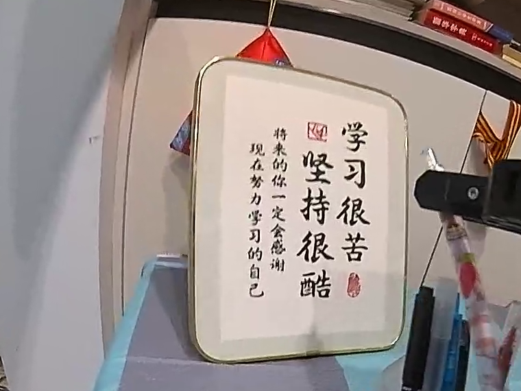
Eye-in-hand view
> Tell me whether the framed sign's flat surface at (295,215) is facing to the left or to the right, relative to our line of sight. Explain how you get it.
Normal (right, down, forward): [0.36, -0.16, -0.92]
Result: Right.
